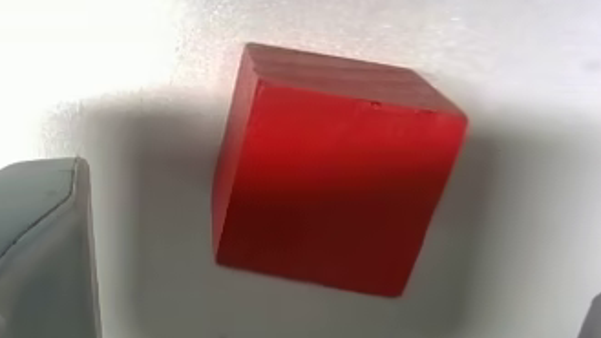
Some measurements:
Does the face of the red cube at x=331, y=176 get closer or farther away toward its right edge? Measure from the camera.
Farther away.
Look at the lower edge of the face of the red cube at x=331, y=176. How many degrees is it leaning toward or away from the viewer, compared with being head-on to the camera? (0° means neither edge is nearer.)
Away by 21°.
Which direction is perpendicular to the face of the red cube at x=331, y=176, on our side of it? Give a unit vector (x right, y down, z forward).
x=0.11, y=0.34, z=-0.93
